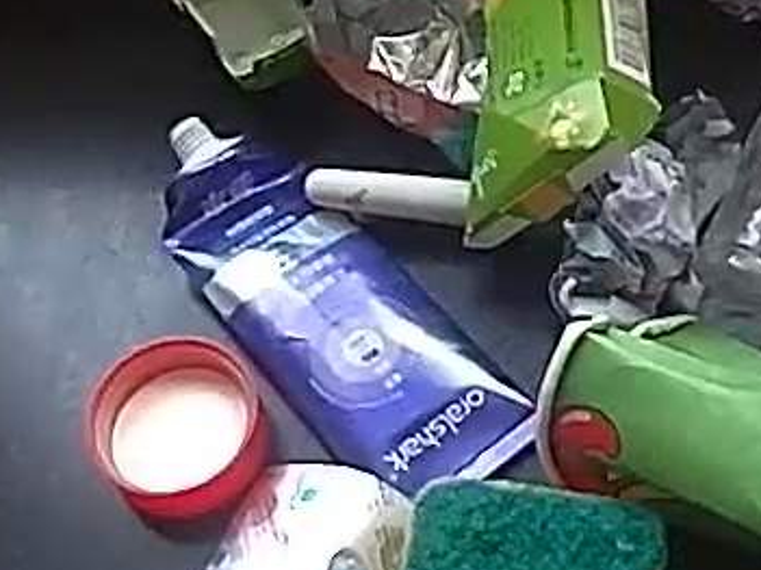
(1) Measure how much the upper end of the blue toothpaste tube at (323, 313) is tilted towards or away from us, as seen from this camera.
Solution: Away from us by 27 degrees
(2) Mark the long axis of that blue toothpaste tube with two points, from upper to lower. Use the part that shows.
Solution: (163, 134) and (487, 489)
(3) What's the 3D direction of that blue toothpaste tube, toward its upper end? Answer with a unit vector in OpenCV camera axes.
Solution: [-0.62, -0.65, 0.43]
